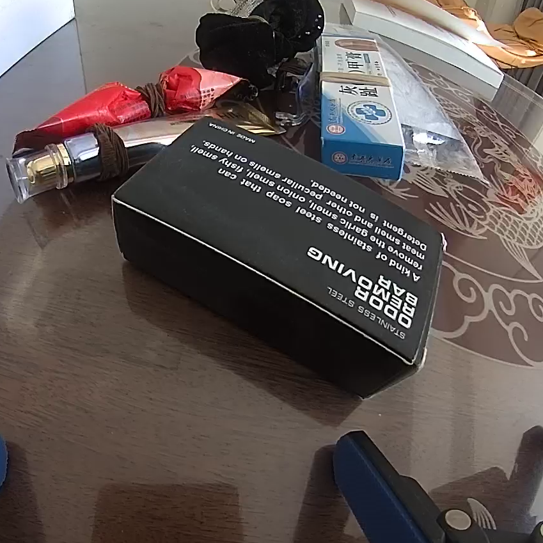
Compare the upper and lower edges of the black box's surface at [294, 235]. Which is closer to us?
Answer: The lower edge
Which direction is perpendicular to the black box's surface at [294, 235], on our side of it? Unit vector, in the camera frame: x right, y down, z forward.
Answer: [0.22, -0.57, -0.79]
